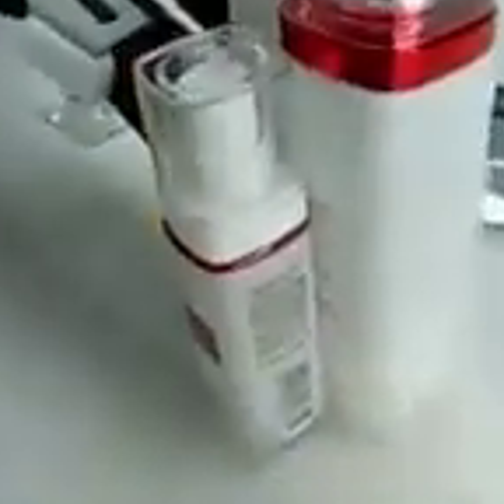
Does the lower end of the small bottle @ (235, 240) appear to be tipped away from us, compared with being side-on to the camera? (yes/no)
yes

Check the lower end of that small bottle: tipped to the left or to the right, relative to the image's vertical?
to the right

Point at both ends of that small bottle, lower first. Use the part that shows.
(288, 445) and (192, 33)

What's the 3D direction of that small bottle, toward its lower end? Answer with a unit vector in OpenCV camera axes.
[0.18, 0.79, 0.58]

